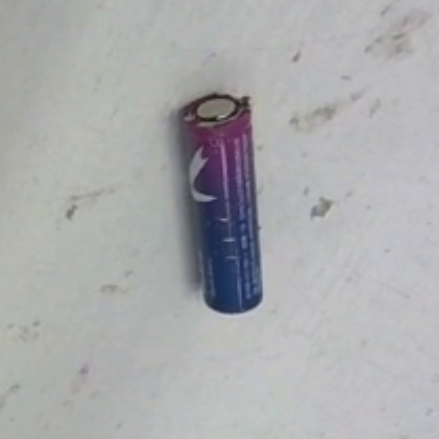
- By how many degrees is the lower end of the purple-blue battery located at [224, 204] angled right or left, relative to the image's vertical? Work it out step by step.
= Ends: lower [232, 314]; upper [216, 94]
Result: Right by 4 degrees
